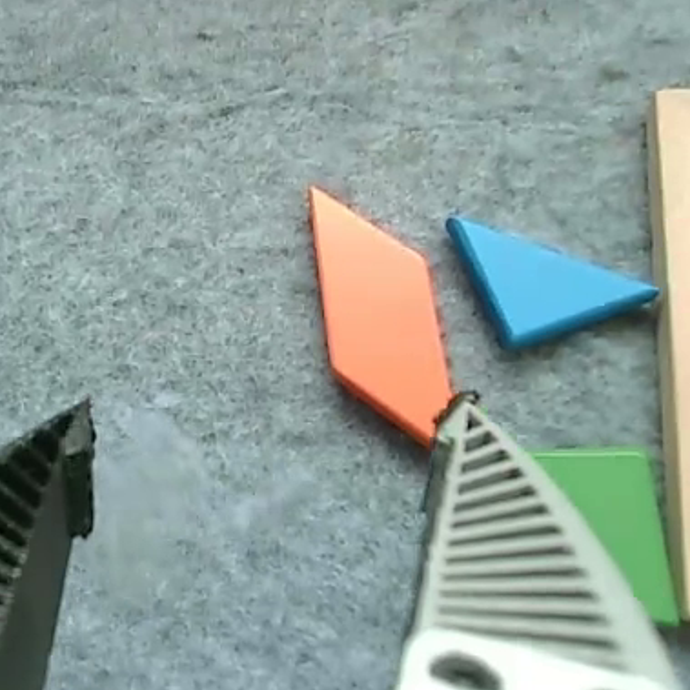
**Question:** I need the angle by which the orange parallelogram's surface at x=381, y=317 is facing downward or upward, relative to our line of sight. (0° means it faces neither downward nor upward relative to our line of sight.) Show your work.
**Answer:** Normal (right, down, forward): x=0.03, y=-0.31, z=-0.95
Result: Up by 20°.

